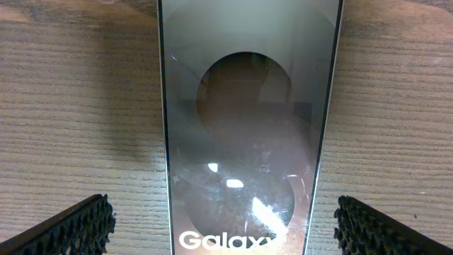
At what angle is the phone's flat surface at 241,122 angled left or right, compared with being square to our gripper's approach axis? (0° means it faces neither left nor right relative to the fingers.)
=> 1° right
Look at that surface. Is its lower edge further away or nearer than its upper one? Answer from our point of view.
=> Further away
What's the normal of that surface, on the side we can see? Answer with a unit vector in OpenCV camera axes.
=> x=0.00, y=0.27, z=-0.96
